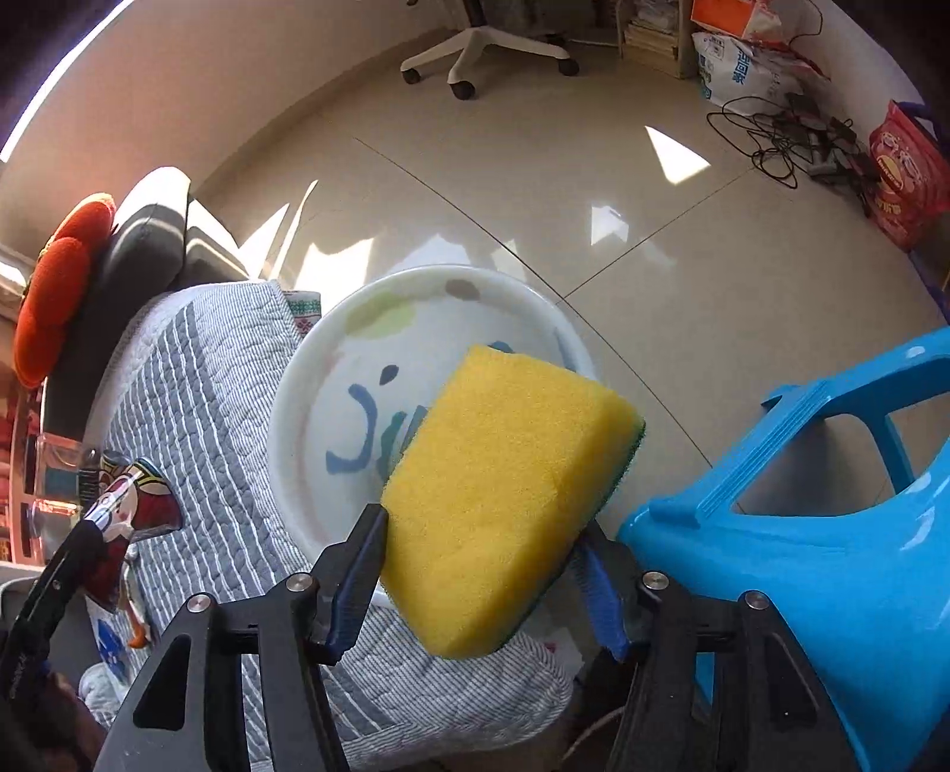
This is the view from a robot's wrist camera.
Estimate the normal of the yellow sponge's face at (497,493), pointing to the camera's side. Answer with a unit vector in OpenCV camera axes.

[-0.54, -0.43, -0.72]

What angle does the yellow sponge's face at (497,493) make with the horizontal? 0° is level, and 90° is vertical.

22 degrees.

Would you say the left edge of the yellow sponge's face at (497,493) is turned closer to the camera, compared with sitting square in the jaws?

Nope.

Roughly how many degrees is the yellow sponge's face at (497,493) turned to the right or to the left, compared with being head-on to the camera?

30 degrees left.

